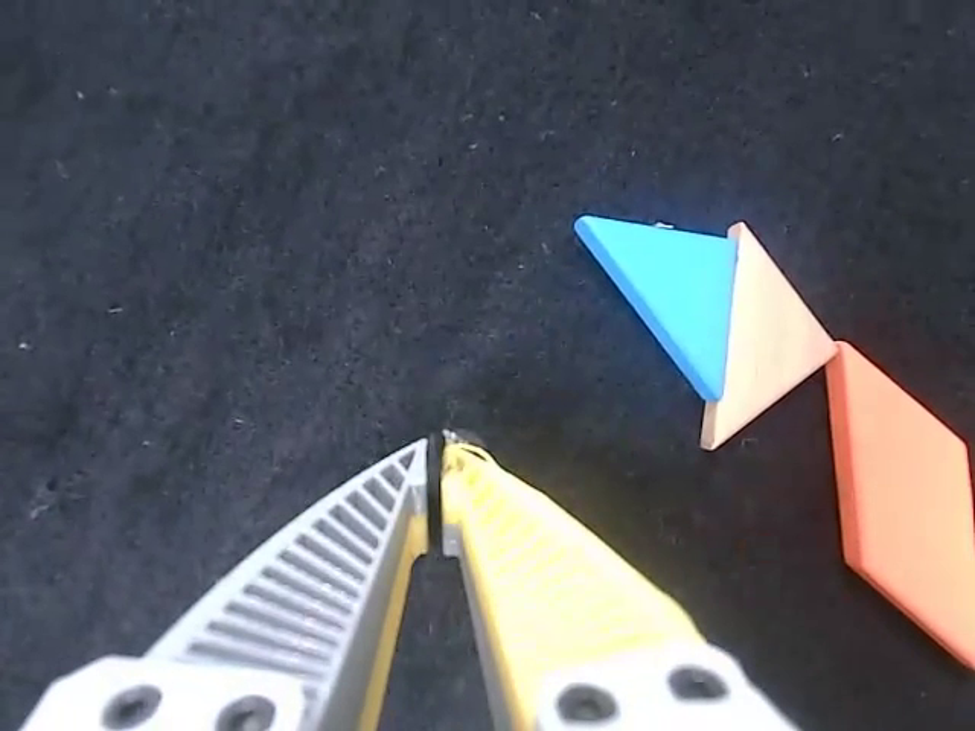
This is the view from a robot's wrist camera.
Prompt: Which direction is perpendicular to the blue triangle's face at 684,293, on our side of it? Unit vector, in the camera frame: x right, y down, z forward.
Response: x=0.03, y=-0.05, z=-1.00

